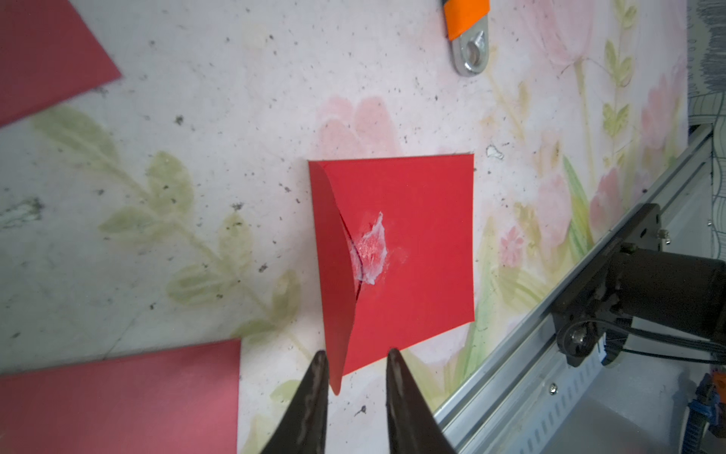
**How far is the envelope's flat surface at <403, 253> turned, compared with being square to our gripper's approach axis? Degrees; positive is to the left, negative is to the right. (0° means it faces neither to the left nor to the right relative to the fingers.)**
-28

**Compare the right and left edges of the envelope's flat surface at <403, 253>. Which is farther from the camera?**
Right.

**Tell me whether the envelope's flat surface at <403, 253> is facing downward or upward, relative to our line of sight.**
Down.

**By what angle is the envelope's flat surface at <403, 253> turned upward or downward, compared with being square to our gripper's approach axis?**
20° up.

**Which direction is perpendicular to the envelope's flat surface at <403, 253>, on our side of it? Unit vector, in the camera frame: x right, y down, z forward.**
x=0.46, y=0.13, z=-0.88

